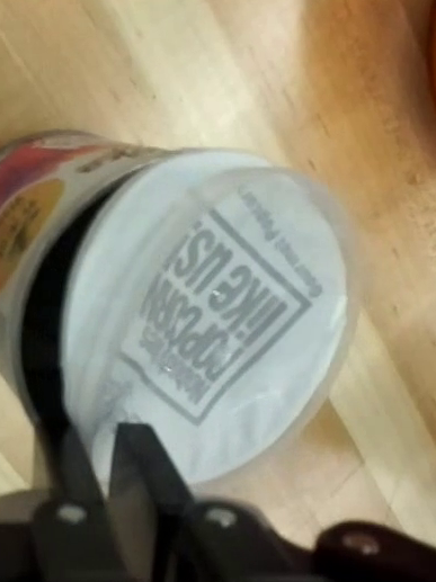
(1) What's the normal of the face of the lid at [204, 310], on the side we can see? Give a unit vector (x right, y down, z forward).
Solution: x=0.48, y=0.23, z=-0.85
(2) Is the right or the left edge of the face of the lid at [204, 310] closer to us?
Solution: The left edge
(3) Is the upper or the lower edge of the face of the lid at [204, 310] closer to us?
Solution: The upper edge
